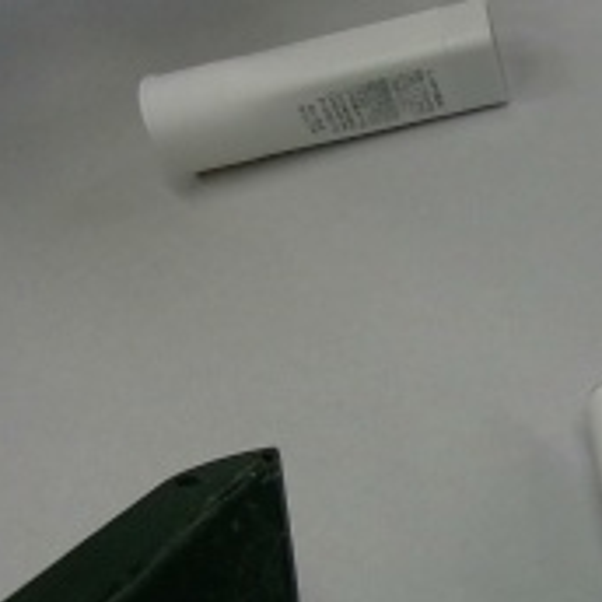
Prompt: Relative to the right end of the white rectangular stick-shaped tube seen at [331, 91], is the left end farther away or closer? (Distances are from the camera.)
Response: Farther away

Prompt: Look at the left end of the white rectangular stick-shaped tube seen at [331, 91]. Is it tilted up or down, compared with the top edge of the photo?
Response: Down

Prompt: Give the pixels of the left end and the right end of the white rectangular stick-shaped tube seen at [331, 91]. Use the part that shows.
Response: [149, 131] and [498, 54]

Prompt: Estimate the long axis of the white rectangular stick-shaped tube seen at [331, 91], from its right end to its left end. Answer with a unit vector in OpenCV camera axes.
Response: [-0.92, 0.23, 0.33]

